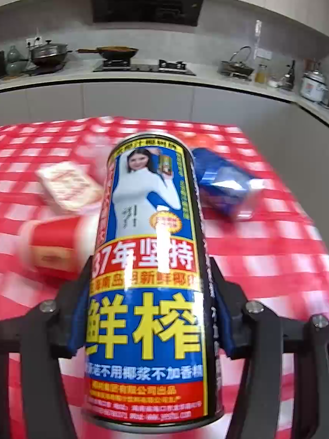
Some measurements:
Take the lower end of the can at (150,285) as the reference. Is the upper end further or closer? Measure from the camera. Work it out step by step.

Ends: upper (147,132); lower (154,433)
Axis, lower to upper (right, down, forward): (-0.05, -0.85, 0.52)
Result: further

